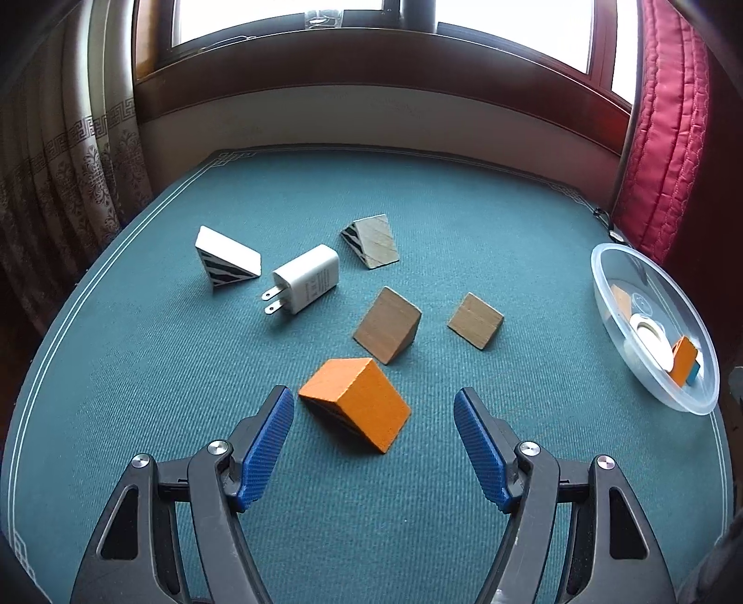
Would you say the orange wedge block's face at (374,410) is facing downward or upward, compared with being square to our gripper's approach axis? up
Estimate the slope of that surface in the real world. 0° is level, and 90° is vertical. 45°
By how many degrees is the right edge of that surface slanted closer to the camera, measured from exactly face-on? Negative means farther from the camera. -40
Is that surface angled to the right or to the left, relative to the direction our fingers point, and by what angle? right by 41°
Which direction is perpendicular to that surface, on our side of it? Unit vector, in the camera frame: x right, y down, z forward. x=0.63, y=-0.17, z=-0.75
